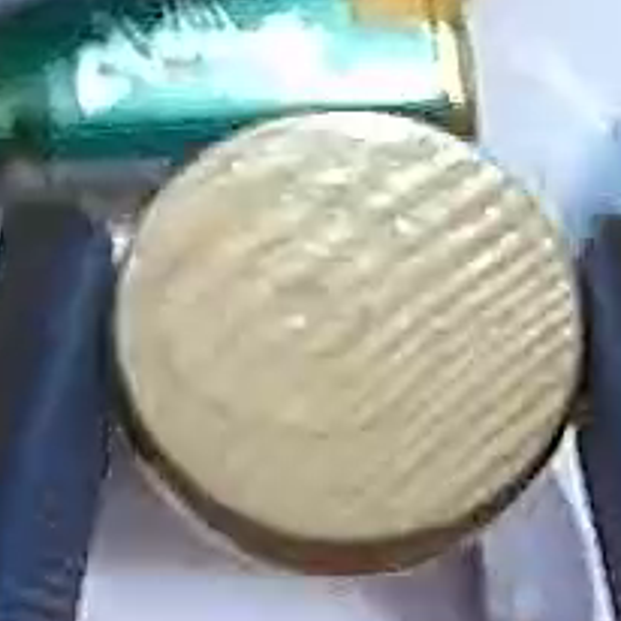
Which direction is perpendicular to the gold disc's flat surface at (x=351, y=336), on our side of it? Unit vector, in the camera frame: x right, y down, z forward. [0.04, -0.23, -0.97]
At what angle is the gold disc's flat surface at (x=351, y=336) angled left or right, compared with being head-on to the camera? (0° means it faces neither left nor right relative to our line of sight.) 4° right.
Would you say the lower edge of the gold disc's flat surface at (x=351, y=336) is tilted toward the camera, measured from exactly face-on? Yes.
